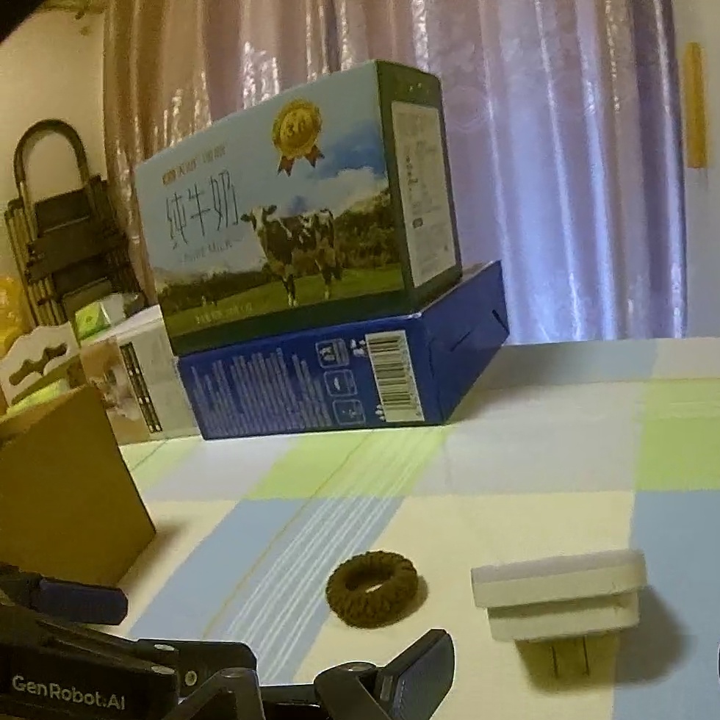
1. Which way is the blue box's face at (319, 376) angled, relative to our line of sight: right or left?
left
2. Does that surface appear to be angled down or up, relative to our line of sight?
down
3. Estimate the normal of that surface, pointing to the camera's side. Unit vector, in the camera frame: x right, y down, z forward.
x=-0.46, y=0.35, z=-0.82
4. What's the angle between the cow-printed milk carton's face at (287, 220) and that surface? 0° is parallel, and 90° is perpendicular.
1 deg
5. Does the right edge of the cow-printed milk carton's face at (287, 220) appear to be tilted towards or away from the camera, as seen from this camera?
towards
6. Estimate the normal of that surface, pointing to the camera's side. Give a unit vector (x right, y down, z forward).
x=-0.45, y=0.36, z=-0.82
